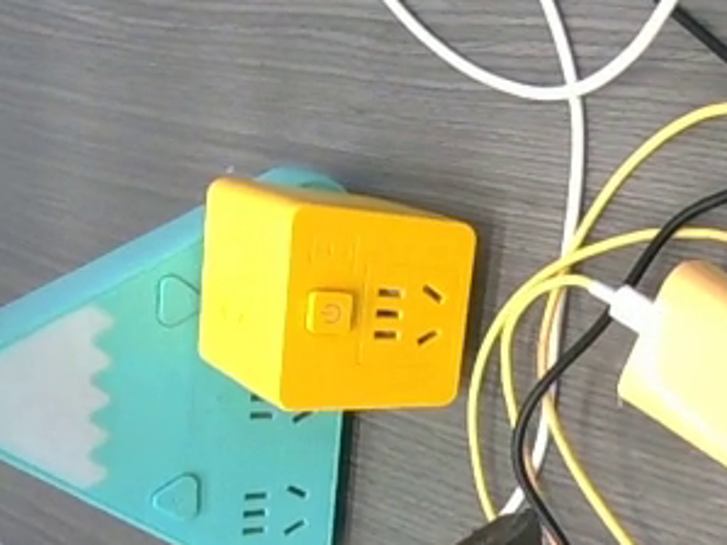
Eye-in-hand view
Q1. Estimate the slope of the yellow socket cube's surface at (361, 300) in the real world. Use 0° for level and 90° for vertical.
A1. 77 degrees

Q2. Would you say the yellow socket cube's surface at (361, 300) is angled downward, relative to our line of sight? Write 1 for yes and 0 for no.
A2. 1

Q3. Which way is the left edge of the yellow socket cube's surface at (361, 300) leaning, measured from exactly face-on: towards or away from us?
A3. Towards

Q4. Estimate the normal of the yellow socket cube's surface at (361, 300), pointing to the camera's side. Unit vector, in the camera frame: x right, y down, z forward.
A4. x=0.43, y=0.23, z=-0.87

